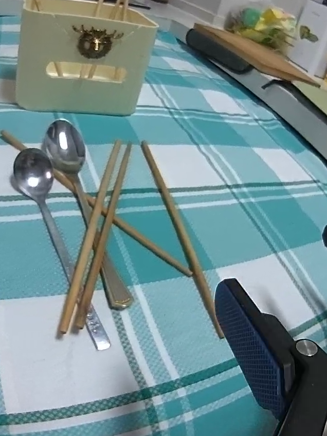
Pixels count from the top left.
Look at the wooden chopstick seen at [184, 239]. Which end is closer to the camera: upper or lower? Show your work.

Ends: upper [142, 142]; lower [222, 338]
Axis, lower to upper (right, down, forward): (-0.28, -0.72, 0.63)
Result: Lower.

